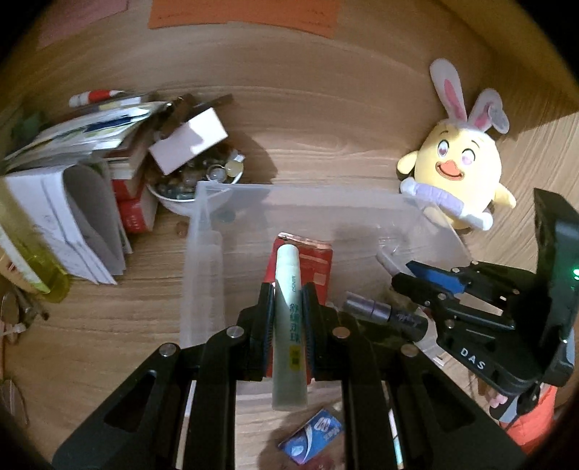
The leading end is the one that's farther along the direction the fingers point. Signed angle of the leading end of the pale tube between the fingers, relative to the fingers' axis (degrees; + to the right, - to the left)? -1
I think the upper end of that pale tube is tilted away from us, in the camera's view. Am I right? yes
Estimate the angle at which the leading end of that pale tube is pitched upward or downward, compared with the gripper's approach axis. 34° up
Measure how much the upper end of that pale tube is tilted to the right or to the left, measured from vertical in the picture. 1° left
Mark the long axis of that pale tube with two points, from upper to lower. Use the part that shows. <287, 244> and <291, 410>
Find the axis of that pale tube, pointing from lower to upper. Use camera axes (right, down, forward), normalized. (-0.02, -0.76, 0.65)
